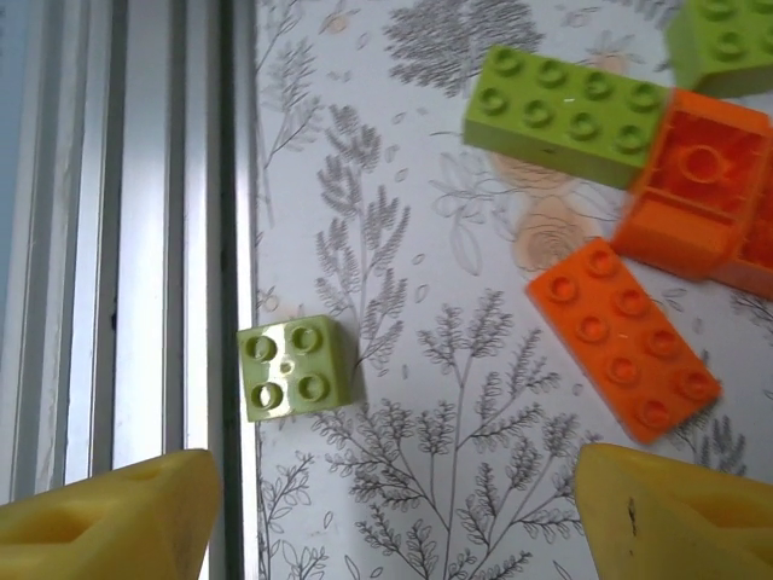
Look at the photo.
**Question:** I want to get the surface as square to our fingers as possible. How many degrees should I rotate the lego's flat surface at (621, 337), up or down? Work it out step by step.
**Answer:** Normal (right, down, forward): x=-0.09, y=-0.19, z=-0.98
Fingers: x=0.00, y=-0.42, z=0.91
Result: Turn it down by 36°.

